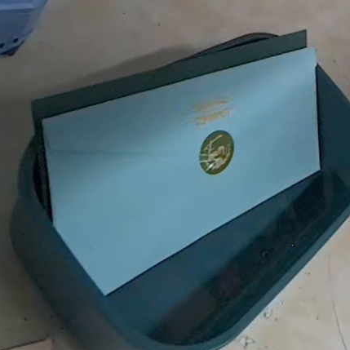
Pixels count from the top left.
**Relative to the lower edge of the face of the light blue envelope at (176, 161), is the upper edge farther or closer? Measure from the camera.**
Closer

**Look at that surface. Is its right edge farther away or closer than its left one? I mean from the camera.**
Farther away

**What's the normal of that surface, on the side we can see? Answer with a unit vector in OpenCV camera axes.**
x=0.63, y=0.25, z=-0.74

